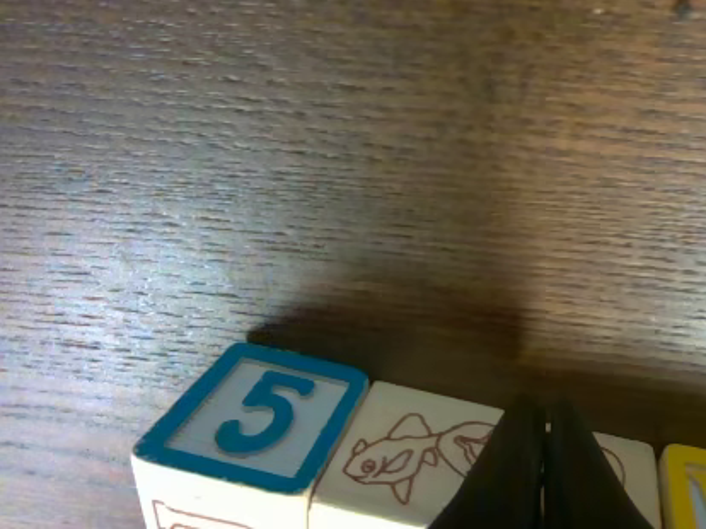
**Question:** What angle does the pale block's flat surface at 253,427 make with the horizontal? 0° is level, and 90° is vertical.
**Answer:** 83°

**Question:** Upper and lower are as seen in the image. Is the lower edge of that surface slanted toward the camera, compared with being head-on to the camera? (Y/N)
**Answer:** Y

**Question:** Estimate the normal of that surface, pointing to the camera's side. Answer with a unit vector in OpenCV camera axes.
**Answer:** [-0.03, -0.78, -0.62]

